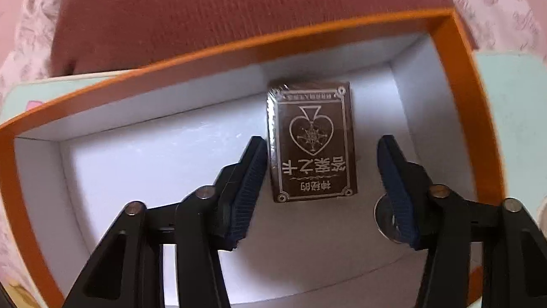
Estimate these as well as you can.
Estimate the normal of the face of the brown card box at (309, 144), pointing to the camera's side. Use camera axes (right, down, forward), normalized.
[0.02, 0.14, -0.99]
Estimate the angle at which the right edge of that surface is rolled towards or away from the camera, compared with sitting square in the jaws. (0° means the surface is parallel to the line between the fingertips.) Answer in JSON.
{"direction": "away", "degrees": 11}
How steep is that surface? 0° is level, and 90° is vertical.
5 deg
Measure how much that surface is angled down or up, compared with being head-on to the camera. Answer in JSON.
{"direction": "down", "degrees": 6}
